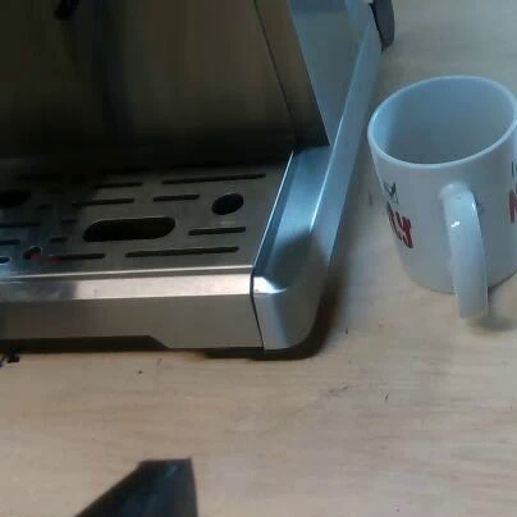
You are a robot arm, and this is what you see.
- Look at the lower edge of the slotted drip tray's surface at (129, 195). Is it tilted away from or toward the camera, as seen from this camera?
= toward
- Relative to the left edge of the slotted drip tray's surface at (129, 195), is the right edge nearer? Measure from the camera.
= yes
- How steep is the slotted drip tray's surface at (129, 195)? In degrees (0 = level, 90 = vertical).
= 1°
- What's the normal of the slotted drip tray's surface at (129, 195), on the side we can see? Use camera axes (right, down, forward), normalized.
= [-0.30, -0.72, -0.63]
